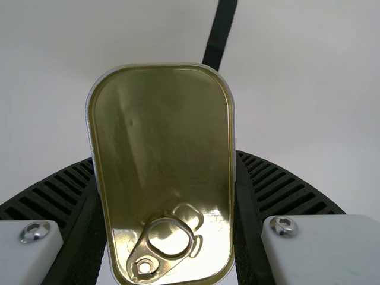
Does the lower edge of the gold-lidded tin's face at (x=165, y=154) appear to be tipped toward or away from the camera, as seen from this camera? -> away
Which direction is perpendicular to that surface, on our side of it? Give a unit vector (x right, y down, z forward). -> (0.11, 0.11, -0.99)
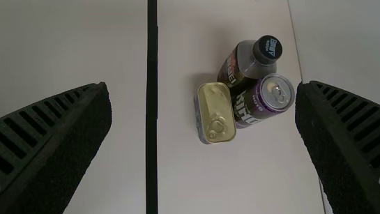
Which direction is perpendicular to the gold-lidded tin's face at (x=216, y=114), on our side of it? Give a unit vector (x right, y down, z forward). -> (0.13, -0.19, -0.97)
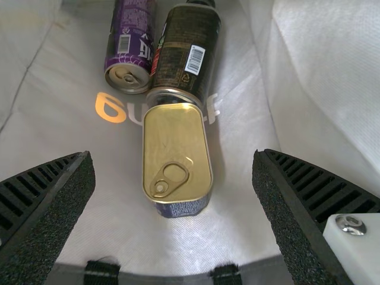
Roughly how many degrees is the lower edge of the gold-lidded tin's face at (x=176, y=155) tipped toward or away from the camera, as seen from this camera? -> toward by 22 deg
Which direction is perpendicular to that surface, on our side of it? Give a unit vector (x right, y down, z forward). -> (0.04, -0.42, -0.91)
